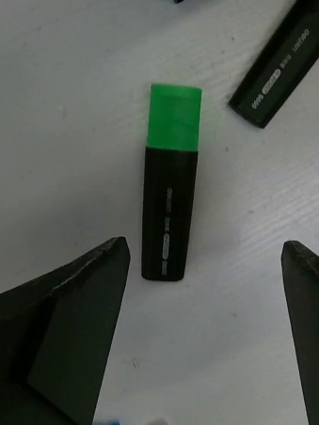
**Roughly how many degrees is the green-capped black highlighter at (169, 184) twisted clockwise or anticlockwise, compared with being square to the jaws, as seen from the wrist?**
9° clockwise.

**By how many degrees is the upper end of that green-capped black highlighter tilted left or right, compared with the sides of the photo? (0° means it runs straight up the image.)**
5° right.

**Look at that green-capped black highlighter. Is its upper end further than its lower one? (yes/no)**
No.

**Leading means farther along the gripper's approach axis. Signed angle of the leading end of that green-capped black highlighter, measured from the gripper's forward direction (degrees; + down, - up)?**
-52

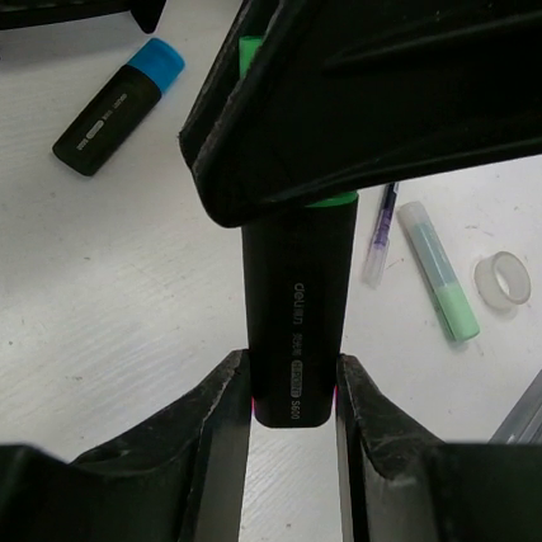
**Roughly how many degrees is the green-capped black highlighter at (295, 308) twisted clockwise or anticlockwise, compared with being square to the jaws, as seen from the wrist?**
3° clockwise.

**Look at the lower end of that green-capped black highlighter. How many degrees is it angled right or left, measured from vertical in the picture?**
2° left.

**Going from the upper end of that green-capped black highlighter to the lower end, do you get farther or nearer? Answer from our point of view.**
Farther.

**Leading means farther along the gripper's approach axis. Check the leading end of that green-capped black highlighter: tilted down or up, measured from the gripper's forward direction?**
Up.

